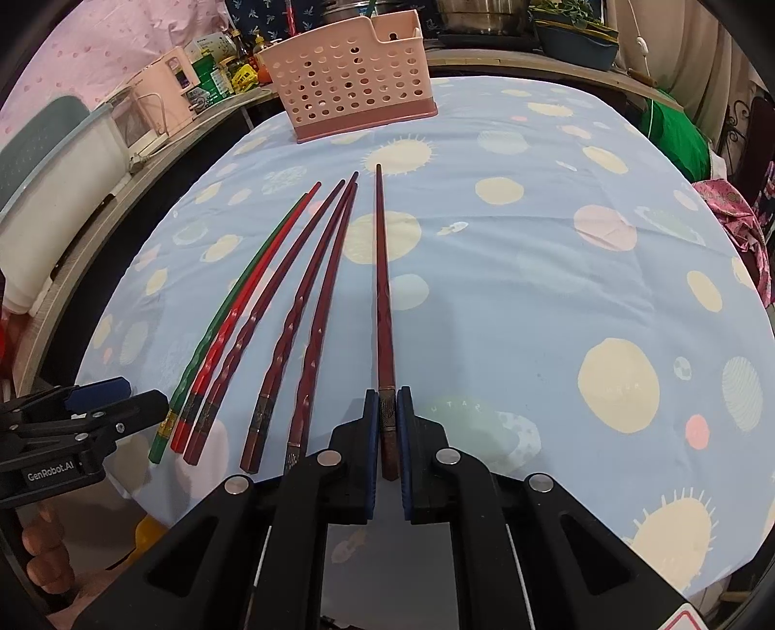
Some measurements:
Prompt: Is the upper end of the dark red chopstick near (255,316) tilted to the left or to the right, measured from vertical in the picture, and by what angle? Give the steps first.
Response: Ends: upper (344,180); lower (189,463)
Result: To the right by 29°

